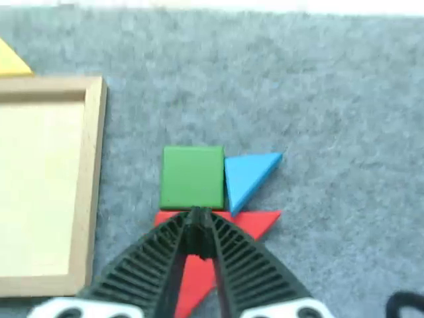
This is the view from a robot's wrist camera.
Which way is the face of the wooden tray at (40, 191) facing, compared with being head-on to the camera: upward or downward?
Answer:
Upward.
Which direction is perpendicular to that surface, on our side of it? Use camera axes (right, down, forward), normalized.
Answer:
x=-0.02, y=-0.24, z=-0.97
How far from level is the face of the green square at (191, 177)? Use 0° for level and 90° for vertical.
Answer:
1 deg.
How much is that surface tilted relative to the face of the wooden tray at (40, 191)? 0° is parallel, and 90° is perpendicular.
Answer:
1 deg.
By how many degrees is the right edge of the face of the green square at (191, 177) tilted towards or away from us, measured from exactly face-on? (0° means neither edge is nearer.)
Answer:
Towards us by 6 deg.
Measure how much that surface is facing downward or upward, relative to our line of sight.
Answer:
Upward by 11 deg.
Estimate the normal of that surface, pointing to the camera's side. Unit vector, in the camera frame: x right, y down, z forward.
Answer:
x=-0.04, y=-0.25, z=-0.97
